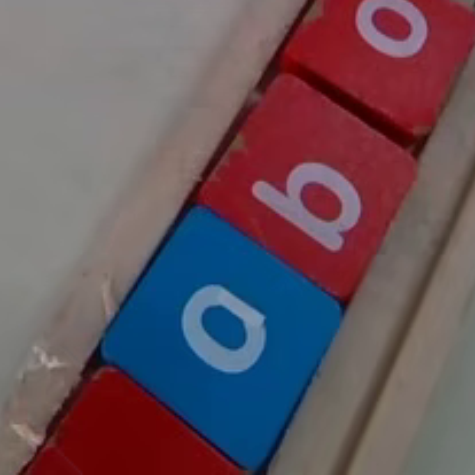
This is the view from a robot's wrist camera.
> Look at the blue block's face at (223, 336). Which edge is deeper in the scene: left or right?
right
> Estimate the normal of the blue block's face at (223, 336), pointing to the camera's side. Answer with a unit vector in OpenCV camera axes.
[0.21, -0.22, -0.95]
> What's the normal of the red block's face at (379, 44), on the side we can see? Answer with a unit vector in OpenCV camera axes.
[0.20, -0.19, -0.96]
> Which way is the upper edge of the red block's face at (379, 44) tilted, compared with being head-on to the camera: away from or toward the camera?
away
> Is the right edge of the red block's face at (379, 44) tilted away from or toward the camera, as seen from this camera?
away
